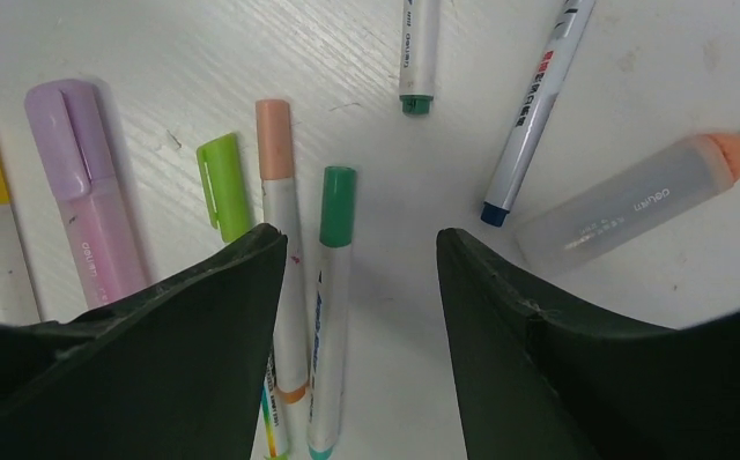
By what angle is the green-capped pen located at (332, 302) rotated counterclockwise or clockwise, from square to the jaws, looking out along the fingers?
5 degrees clockwise
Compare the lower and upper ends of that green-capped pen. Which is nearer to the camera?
the upper end
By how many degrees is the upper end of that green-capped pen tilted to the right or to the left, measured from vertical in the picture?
4 degrees to the right
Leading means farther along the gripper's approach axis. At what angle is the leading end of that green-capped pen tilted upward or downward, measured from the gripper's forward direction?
49 degrees upward
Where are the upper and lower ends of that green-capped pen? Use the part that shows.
(341, 166) and (323, 459)
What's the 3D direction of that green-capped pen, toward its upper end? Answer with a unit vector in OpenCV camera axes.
x=0.07, y=-0.96, z=-0.26
